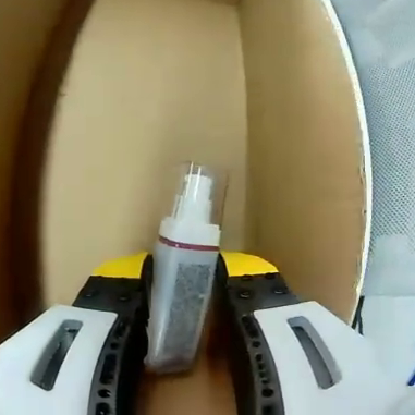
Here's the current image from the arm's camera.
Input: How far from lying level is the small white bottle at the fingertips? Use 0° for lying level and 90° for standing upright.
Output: 21°
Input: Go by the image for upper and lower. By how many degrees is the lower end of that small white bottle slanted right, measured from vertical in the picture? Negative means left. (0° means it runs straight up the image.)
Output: -9
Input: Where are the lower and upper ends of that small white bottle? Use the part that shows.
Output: 166,374 and 201,164
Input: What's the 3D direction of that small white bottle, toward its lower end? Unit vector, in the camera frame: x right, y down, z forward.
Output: x=-0.10, y=0.92, z=-0.39
